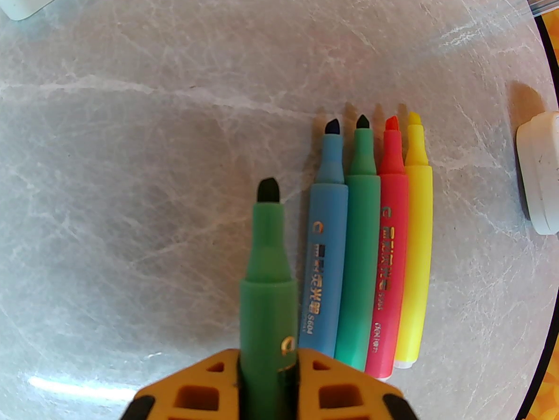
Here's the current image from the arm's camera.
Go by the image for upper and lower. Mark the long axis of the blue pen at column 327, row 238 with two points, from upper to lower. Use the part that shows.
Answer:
column 331, row 119 and column 315, row 355
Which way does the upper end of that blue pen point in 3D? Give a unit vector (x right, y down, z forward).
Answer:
(0.06, -1.00, 0.03)
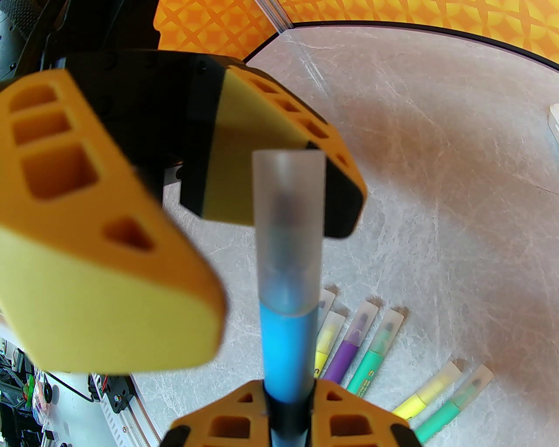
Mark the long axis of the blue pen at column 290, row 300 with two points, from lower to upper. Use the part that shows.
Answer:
column 290, row 446 and column 288, row 150
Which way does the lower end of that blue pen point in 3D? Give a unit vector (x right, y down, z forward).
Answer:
(0.02, 0.96, 0.26)
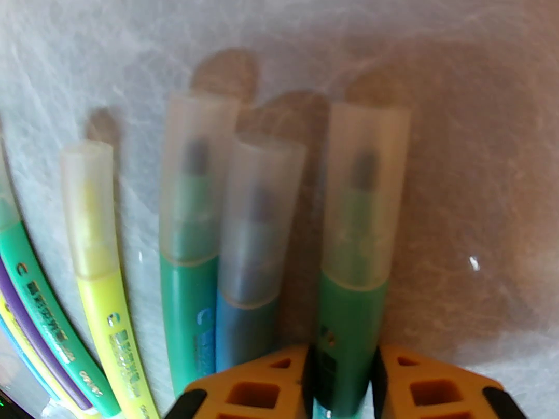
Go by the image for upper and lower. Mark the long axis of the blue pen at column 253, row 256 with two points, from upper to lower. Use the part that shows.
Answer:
column 272, row 136 and column 240, row 374
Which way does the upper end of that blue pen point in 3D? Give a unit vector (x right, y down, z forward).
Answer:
(0.17, -0.94, -0.30)
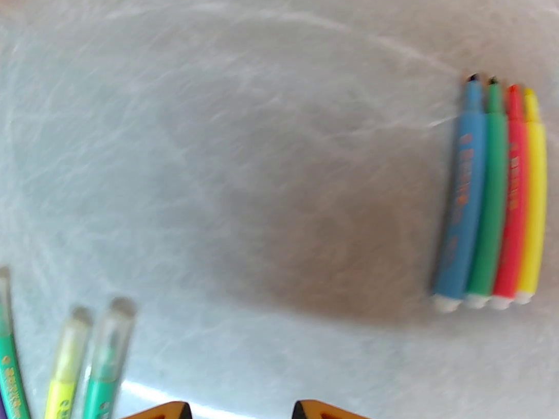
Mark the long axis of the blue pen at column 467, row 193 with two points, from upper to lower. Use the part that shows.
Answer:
column 472, row 74 and column 442, row 312
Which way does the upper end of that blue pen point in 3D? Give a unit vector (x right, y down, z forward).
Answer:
(0.24, -0.96, 0.10)
